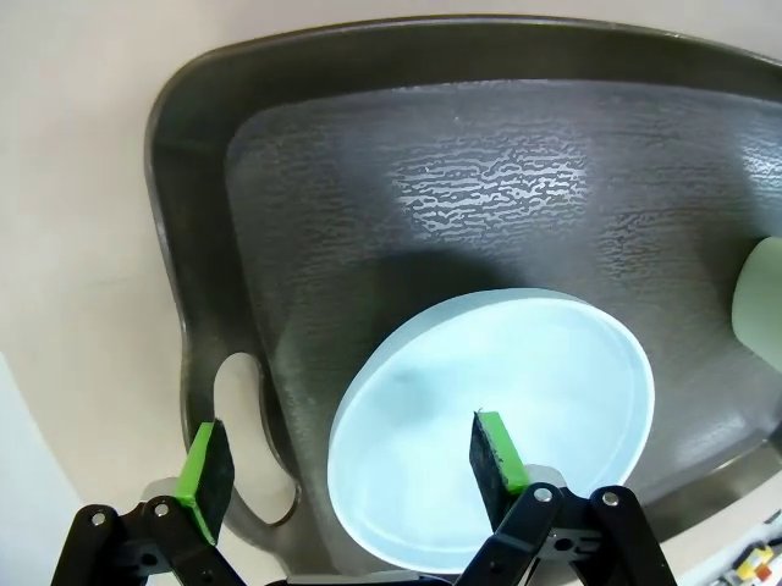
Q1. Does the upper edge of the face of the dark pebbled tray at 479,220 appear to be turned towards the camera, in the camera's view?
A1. Yes

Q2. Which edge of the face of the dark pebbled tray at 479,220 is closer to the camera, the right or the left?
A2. Left

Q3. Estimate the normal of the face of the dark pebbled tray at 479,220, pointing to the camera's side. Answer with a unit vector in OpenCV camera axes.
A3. (0.13, 0.32, -0.94)

